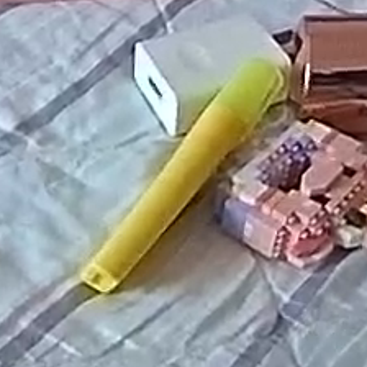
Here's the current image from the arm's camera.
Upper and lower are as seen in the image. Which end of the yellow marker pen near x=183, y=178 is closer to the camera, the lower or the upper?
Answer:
Lower
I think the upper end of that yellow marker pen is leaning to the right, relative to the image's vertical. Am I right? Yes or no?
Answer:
Yes
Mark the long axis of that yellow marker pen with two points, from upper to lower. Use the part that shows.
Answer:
x=273, y=63 and x=88, y=288
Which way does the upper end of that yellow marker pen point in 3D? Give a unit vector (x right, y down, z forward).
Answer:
(0.56, -0.74, 0.38)
